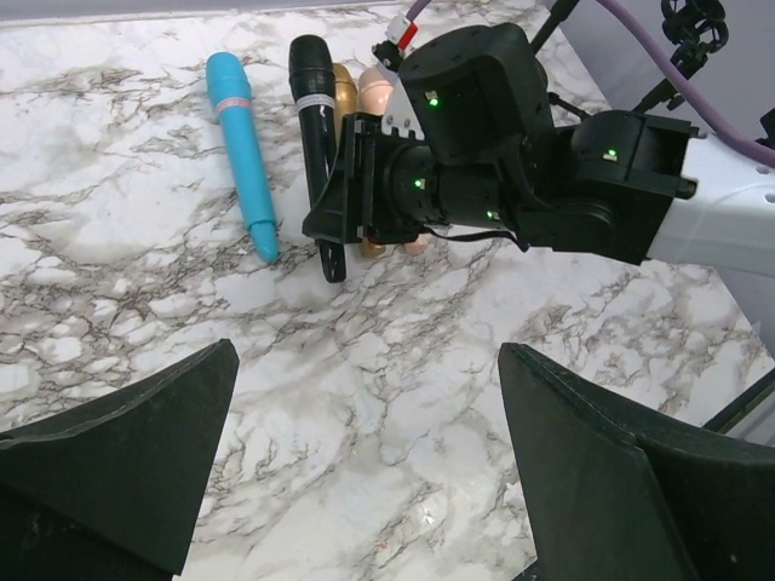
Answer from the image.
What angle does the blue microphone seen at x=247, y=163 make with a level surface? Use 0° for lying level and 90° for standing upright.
4 degrees
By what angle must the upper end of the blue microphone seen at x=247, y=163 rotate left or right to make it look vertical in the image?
Turn it right by 13 degrees
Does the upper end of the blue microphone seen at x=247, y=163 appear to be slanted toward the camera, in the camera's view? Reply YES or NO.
NO
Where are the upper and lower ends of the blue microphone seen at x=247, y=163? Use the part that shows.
x=222, y=52 and x=270, y=262
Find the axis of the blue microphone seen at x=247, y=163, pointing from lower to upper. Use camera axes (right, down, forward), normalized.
[-0.27, -0.94, 0.21]
